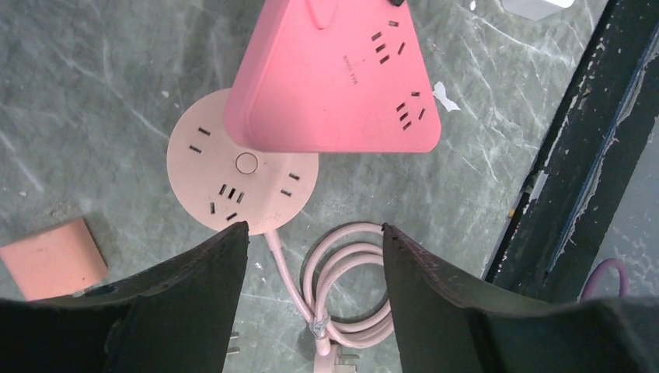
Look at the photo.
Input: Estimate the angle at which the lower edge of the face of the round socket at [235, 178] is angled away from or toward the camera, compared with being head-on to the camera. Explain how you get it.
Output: Normal (right, down, forward): [0.29, 0.13, -0.95]
Result: 6° away
